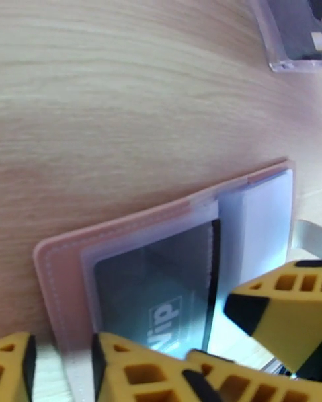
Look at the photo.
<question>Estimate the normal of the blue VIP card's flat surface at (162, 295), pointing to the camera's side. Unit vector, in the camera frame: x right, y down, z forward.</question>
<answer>x=0.59, y=0.12, z=-0.80</answer>
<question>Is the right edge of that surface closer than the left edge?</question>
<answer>no</answer>
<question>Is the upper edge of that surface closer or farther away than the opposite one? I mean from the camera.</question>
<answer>closer</answer>
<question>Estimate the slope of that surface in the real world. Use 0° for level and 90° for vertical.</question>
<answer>5°</answer>
